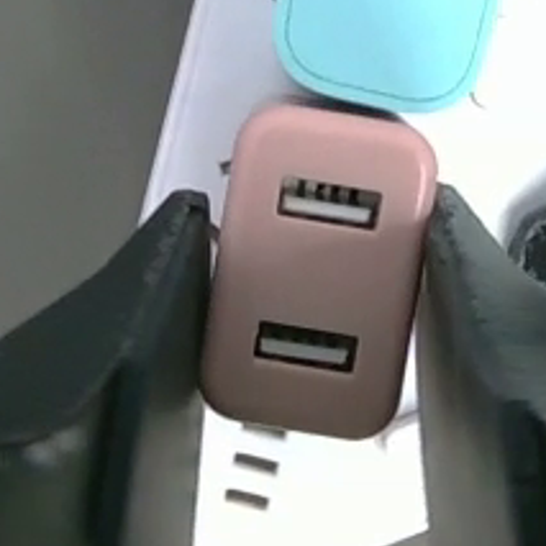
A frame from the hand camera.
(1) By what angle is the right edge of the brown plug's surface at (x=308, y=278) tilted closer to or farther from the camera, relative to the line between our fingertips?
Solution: Closer by 1°.
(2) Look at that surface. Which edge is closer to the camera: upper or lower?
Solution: Upper.
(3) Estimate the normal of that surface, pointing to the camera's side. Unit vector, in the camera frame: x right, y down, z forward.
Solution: [-0.07, 0.17, -0.98]
